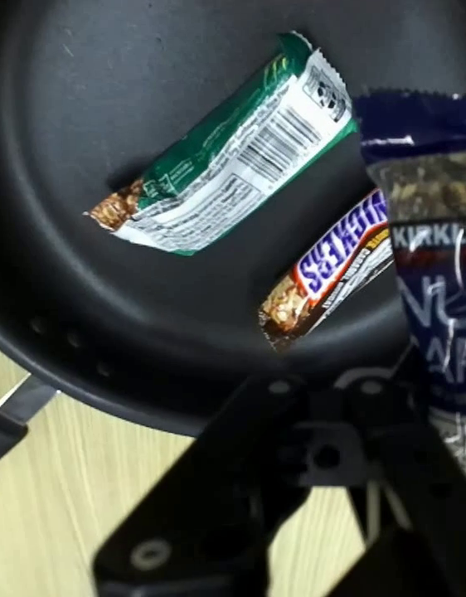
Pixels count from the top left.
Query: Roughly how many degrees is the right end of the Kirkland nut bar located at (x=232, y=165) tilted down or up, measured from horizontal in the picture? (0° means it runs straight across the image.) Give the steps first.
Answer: Ends: right (x=341, y=79); left (x=122, y=251)
Result: 38° up
